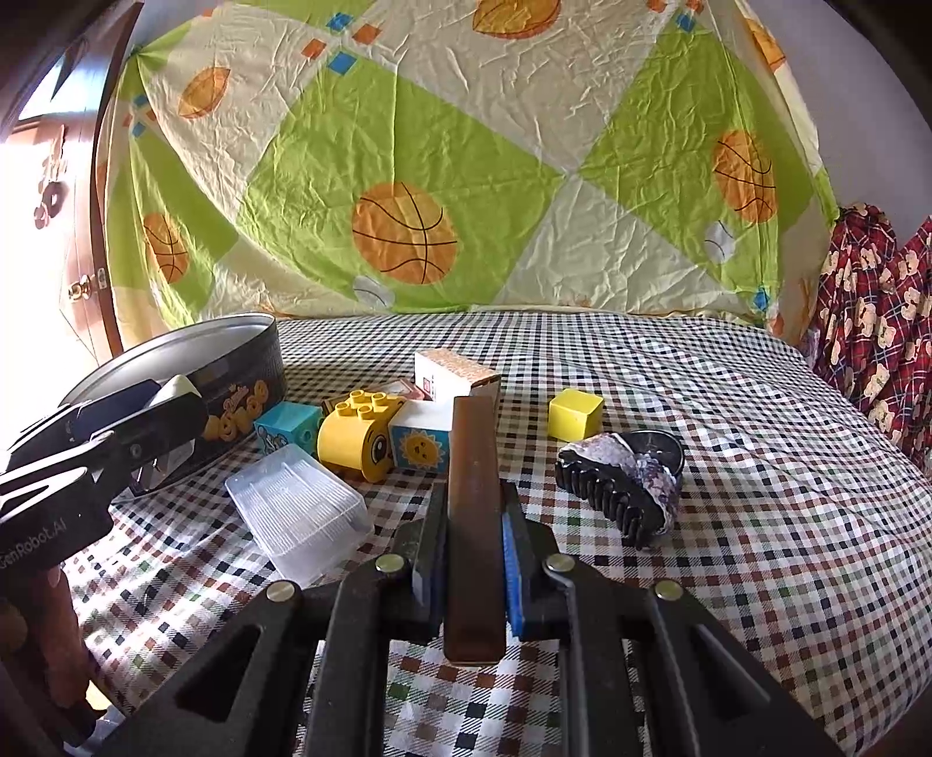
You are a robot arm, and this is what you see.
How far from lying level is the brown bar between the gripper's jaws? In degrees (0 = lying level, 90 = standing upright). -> 14°.
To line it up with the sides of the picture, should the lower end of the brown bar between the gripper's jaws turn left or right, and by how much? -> Turn it 1° left.
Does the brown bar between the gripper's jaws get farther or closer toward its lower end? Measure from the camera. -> Closer.
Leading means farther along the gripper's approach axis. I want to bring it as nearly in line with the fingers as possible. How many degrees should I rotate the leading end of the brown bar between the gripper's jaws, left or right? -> Turn it 1° right.
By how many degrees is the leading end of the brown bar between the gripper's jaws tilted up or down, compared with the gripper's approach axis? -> 27° up.
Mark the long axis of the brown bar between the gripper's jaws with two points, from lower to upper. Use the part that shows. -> (478, 665) and (472, 396)
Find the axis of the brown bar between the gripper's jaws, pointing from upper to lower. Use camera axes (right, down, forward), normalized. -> (0.00, 0.62, -0.79)
